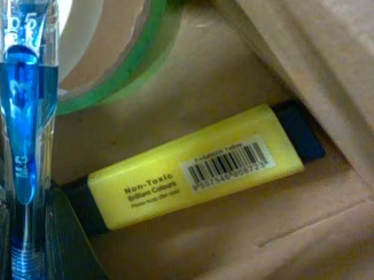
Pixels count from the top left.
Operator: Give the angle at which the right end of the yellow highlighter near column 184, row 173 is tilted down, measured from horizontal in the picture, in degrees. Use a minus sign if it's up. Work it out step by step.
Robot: Ends: right column 317, row 127; left column 72, row 212
Result: -19
